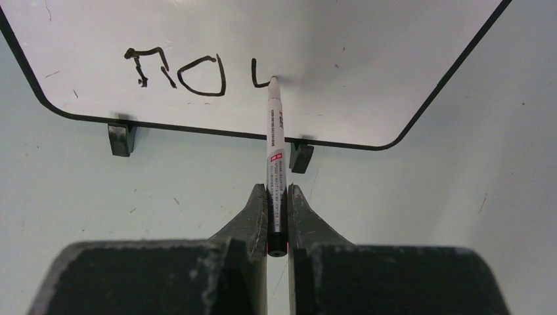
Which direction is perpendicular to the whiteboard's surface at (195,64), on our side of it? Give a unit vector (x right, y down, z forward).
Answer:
(0.08, 0.74, -0.67)
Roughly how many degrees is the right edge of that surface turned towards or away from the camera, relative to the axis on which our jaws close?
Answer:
5 deg away.
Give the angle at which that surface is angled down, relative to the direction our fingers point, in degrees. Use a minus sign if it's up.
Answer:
-3
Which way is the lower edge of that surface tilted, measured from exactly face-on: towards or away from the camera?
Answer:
Away.
